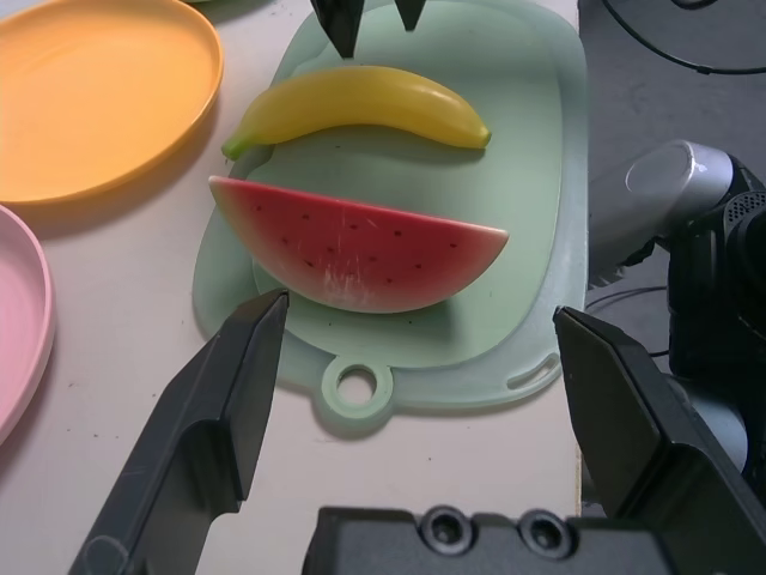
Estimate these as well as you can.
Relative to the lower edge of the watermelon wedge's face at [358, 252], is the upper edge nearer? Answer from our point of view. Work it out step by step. Normal (right, down, forward): [-0.18, 0.64, -0.75]
Result: yes
